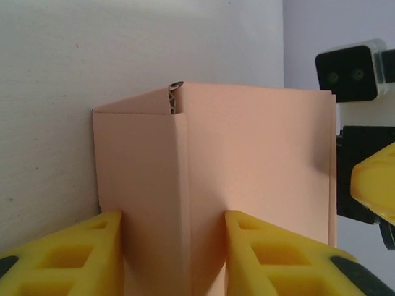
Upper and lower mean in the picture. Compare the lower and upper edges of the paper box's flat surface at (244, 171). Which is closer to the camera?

the upper edge

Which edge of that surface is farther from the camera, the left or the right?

the right edge

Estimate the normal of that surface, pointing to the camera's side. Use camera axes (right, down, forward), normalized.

[0.76, 0.08, -0.64]

